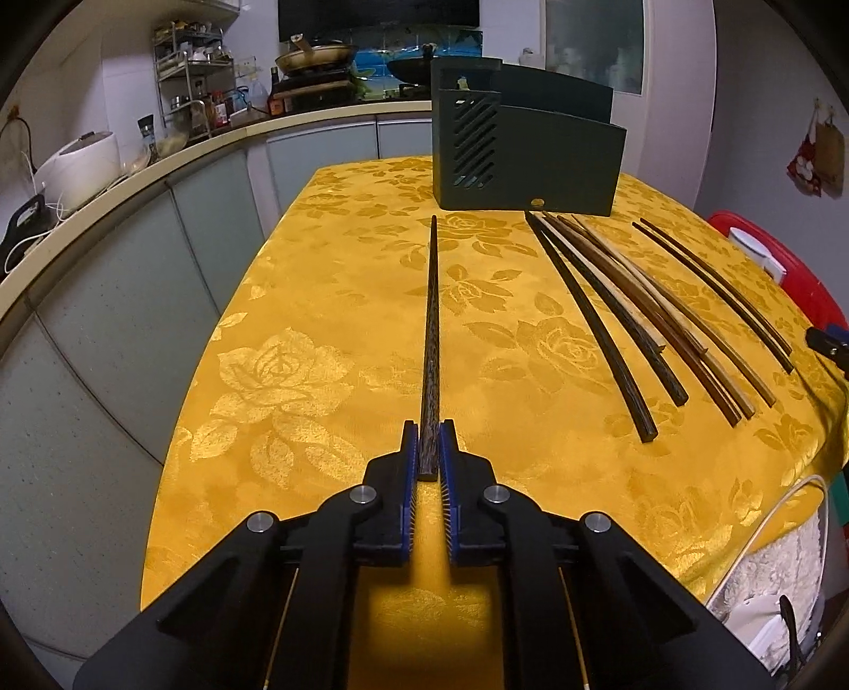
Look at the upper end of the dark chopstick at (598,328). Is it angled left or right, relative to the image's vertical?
left

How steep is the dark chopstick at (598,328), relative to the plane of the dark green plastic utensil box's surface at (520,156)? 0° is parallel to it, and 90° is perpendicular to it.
84 deg

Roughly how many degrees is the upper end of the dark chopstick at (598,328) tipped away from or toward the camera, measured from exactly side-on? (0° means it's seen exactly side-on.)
49 deg away from the camera

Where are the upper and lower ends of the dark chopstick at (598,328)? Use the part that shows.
(531,224) and (651,441)

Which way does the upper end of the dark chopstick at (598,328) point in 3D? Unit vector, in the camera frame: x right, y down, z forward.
x=0.00, y=-0.68, z=0.73

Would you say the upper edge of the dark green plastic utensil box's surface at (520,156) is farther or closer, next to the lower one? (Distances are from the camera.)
closer

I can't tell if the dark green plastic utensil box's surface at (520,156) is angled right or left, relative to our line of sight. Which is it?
right

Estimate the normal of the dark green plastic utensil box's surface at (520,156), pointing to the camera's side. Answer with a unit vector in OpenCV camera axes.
x=0.09, y=0.70, z=-0.70

